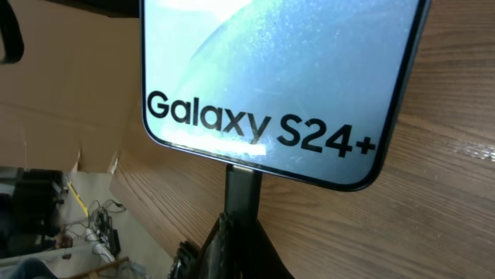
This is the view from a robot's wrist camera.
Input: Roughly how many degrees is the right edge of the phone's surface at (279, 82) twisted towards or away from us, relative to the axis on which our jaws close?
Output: towards us by 15 degrees
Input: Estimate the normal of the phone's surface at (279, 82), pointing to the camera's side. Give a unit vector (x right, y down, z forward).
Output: (-0.25, 0.24, -0.94)
